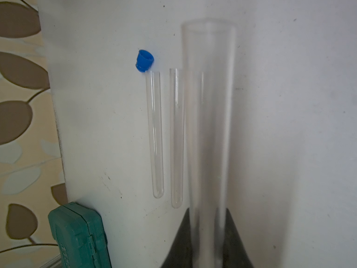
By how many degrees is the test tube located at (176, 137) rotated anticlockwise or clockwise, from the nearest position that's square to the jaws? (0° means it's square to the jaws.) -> 3° clockwise.
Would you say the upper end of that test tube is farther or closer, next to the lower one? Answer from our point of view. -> Closer.
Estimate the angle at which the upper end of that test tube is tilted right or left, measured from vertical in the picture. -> 0°.
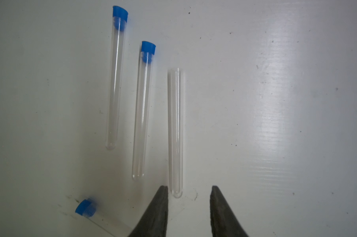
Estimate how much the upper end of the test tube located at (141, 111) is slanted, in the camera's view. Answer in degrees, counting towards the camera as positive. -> 5
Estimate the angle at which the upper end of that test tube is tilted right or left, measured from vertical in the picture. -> 4° right.
